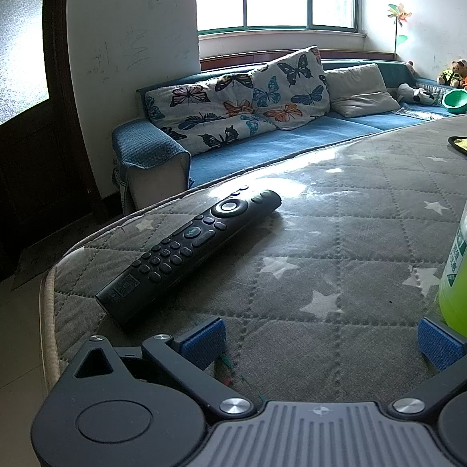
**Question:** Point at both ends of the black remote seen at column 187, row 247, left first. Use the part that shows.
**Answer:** column 107, row 314 and column 272, row 185

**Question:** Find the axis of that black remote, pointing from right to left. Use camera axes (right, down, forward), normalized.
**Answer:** [-0.67, 0.52, -0.53]

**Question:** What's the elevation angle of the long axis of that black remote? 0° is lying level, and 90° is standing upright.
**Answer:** 0°

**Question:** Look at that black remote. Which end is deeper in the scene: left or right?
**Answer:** right

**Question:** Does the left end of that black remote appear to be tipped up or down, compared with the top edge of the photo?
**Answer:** down

